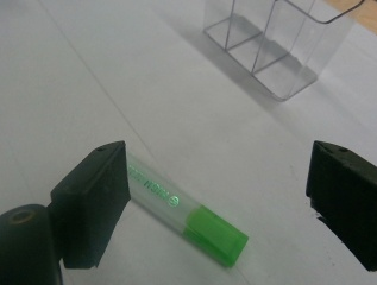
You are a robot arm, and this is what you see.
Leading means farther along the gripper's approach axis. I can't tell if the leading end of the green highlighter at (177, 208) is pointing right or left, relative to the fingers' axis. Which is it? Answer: left
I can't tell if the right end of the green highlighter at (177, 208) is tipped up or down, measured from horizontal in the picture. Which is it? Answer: down
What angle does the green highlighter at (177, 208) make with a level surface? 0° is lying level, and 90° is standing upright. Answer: 1°
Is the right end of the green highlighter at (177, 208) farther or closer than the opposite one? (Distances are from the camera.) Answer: closer
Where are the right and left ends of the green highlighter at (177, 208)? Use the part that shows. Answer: (239, 256) and (119, 163)
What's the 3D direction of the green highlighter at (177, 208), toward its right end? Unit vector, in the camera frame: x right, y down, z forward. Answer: [0.80, 0.54, -0.27]
